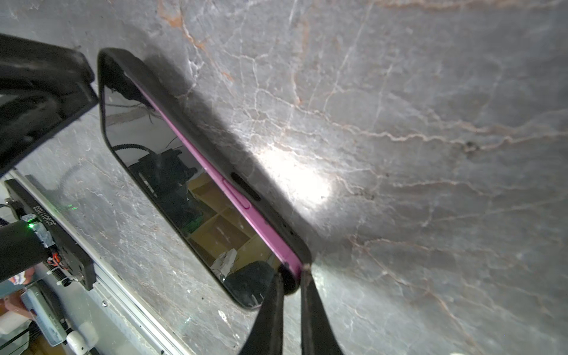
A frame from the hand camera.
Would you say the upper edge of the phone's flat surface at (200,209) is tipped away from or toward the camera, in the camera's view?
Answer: Toward the camera
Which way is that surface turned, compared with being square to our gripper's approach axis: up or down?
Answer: Up
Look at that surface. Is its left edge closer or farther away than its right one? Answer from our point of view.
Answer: Farther away
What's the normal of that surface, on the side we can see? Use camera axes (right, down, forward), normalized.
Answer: [-0.44, 0.31, -0.84]
